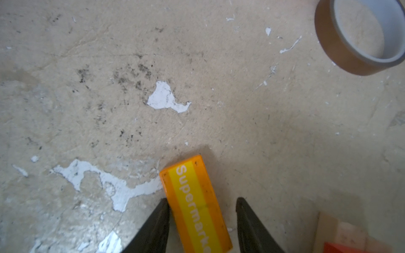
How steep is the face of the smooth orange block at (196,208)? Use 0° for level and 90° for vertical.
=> 4°
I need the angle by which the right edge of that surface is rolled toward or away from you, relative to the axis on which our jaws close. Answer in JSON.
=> {"direction": "away", "degrees": 4}
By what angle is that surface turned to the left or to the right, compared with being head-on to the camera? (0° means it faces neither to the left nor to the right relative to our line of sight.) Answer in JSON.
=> {"direction": "right", "degrees": 2}
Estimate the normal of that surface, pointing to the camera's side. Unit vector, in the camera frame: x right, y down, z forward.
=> x=0.08, y=-0.16, z=-0.98
